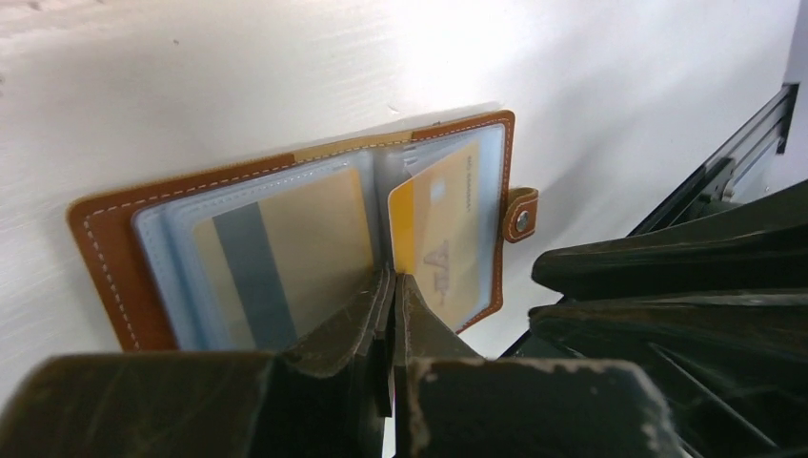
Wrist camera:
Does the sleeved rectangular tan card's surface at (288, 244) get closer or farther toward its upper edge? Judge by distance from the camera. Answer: closer
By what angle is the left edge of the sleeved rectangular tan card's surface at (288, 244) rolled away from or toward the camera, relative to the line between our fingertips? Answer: toward by 39°
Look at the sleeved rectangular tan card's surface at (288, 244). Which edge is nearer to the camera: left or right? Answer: left
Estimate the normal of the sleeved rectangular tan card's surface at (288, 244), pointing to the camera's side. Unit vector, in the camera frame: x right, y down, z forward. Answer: [0.61, 0.24, -0.76]
